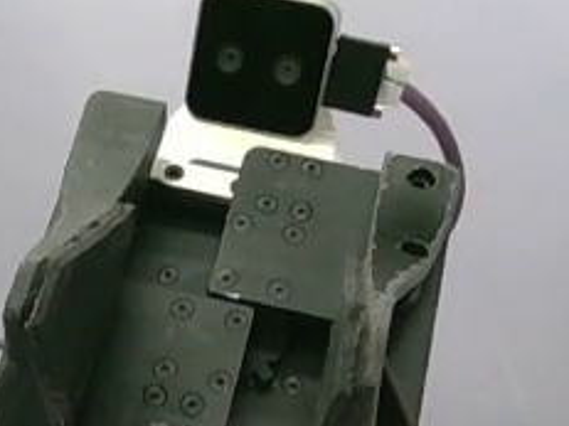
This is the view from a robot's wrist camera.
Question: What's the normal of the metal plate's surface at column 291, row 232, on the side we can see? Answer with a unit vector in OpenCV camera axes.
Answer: [0.06, -0.52, -0.86]

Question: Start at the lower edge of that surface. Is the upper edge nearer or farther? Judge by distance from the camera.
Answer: farther

